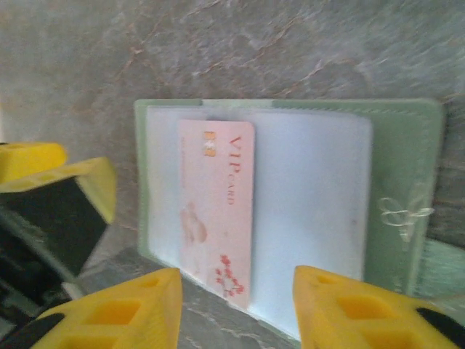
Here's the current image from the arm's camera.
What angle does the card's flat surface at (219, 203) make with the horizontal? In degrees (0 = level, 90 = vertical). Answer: 1°
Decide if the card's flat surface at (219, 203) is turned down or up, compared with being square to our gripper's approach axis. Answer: up
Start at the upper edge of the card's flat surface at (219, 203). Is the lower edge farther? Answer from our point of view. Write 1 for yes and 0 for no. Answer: 1
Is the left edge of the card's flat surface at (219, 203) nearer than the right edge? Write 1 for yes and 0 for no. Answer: 0
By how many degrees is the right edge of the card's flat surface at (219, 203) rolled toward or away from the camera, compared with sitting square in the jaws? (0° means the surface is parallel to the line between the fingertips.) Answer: toward by 41°
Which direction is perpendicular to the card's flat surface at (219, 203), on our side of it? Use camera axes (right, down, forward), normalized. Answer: [-0.66, 0.11, -0.74]
